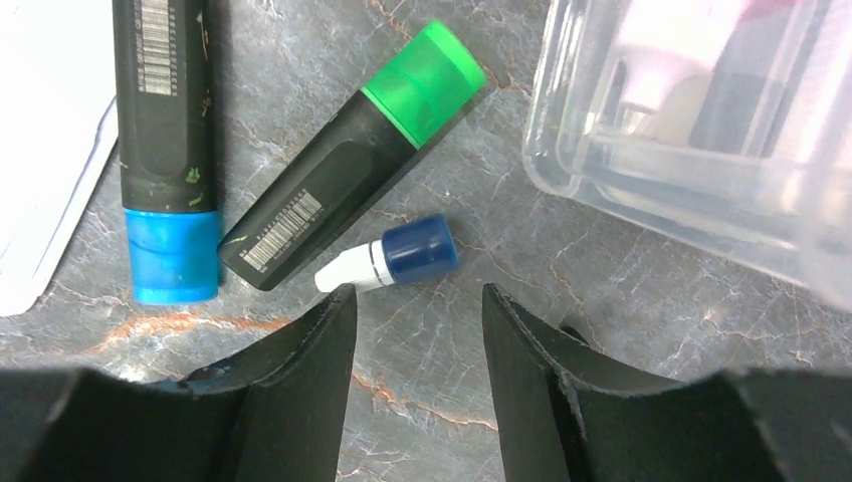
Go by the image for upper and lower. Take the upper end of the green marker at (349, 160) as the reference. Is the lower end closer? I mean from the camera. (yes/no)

No

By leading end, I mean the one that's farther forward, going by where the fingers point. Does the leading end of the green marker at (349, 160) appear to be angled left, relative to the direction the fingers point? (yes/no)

No

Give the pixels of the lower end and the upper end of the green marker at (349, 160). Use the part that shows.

(239, 275) and (462, 44)

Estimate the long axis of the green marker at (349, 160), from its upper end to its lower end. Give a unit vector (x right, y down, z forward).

(-0.71, 0.69, 0.13)

